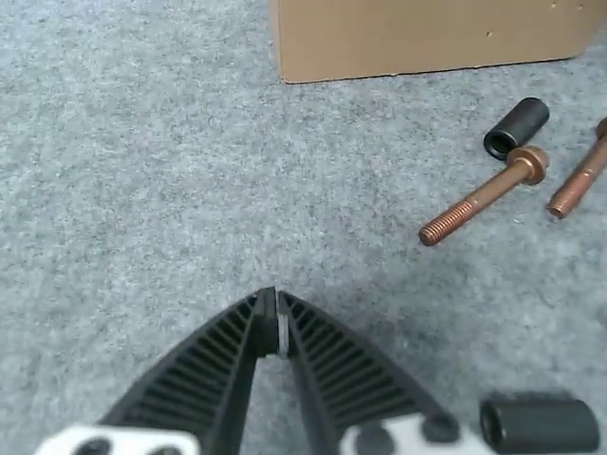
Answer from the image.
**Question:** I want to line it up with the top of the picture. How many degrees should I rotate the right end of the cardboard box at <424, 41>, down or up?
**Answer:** turn it down by 3°

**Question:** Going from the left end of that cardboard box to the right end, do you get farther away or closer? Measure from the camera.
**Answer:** farther away

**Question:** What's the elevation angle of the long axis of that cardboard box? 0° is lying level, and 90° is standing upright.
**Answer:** 2°

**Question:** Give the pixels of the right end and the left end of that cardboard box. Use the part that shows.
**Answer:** <604, 31> and <273, 51>

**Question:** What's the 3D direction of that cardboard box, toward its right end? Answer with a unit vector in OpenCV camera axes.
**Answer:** [0.99, -0.11, 0.11]

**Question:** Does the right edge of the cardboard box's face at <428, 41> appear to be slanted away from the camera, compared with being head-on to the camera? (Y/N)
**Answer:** Y

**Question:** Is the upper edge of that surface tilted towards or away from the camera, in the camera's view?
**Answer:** towards the camera

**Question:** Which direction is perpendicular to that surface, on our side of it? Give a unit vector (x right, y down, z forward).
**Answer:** [0.15, 0.86, -0.49]

